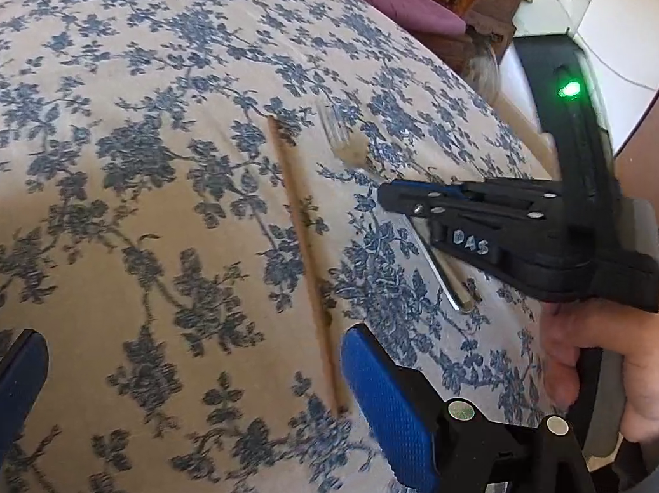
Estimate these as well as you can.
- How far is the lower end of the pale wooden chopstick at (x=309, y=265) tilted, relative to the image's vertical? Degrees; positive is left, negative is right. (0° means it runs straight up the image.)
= -12
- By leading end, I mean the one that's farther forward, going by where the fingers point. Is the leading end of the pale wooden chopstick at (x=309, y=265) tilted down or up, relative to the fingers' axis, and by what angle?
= Up by 39 deg
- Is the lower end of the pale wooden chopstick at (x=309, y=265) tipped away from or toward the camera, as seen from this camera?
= Toward the camera
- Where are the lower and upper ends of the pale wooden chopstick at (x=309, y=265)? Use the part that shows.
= (x=336, y=416) and (x=270, y=115)
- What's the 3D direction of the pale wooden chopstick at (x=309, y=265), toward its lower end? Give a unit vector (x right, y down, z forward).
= (0.23, 0.84, -0.49)
